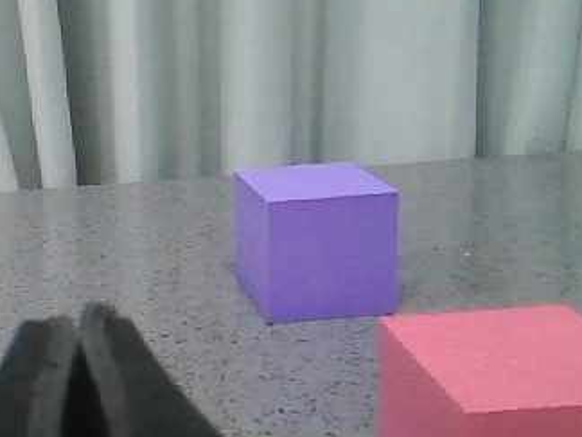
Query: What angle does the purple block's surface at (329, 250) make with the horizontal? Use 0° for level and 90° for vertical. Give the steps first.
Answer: Normal (right, down, forward): x=0.30, y=0.32, z=-0.90
Up: x=0.00, y=-0.95, z=-0.31
Result: 89 degrees.
